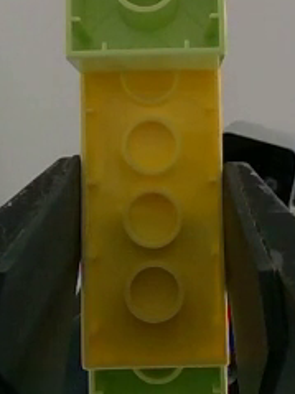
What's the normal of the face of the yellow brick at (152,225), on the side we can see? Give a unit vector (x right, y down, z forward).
x=-0.02, y=0.00, z=-1.00
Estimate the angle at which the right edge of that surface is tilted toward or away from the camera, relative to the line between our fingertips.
Away from the camera by 3 deg.
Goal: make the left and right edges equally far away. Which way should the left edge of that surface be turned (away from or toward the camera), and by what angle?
Turn it toward the camera by 1 deg.
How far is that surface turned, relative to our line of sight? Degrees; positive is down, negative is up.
2
